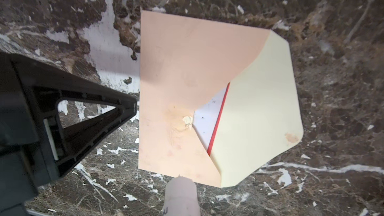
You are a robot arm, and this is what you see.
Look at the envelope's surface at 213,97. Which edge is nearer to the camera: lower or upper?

the upper edge

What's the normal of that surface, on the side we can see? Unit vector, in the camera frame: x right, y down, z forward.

x=-0.07, y=0.29, z=-0.95

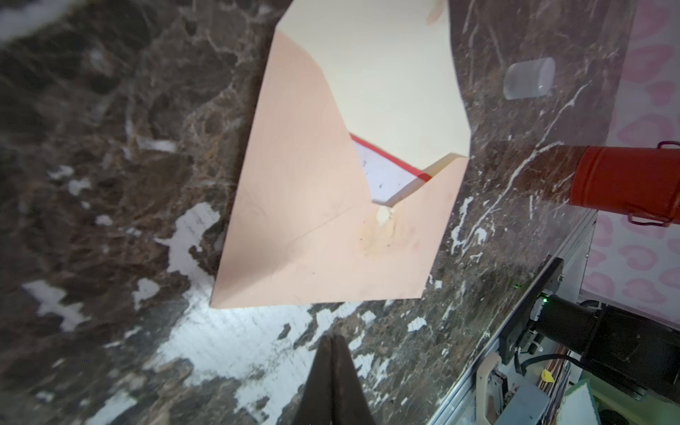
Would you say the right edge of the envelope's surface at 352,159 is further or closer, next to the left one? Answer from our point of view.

further

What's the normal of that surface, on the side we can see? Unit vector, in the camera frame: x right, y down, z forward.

x=0.56, y=0.24, z=-0.80

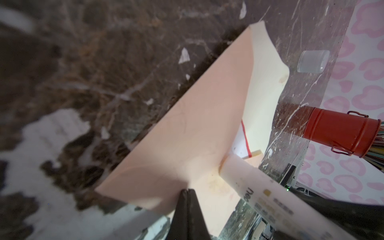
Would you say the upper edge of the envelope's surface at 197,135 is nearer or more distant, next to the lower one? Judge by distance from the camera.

nearer

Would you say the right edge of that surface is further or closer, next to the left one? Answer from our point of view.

further

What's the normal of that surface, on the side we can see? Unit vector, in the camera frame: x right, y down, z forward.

x=0.64, y=0.30, z=-0.70

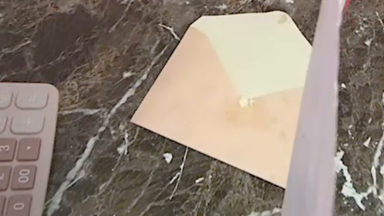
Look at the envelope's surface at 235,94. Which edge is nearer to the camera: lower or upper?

the lower edge

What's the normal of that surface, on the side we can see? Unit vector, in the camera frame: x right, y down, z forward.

x=0.02, y=-0.55, z=-0.84

